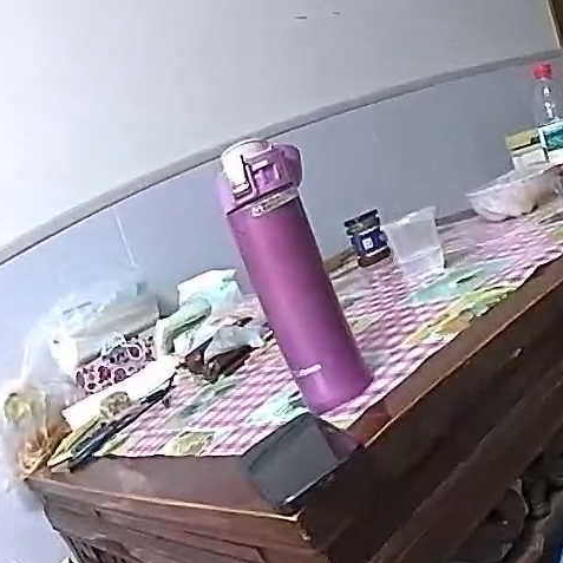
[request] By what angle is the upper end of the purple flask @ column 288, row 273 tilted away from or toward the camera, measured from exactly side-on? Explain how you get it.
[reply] Ends: upper column 246, row 138; lower column 341, row 405
Axis, lower to upper (right, down, forward): (-0.38, -0.92, -0.10)
Result: Toward the camera by 5°.
